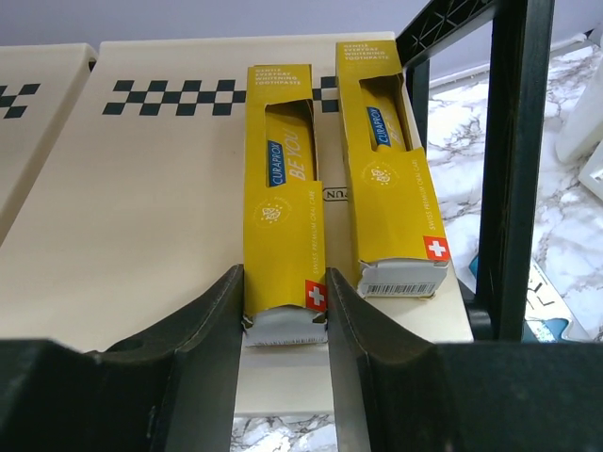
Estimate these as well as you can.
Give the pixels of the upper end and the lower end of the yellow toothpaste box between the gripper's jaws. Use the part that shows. (277, 65) and (290, 344)
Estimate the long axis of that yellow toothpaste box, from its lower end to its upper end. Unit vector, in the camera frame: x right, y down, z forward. (-0.06, -0.79, 0.61)
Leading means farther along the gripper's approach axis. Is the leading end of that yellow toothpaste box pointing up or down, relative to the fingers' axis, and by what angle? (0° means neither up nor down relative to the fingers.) up by 3°
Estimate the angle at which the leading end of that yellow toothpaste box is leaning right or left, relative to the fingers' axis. left by 4°
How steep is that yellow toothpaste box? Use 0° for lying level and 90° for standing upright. 3°
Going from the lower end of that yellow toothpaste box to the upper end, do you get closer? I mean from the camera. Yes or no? no
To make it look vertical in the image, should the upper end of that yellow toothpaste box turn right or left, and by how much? turn it right by 3°
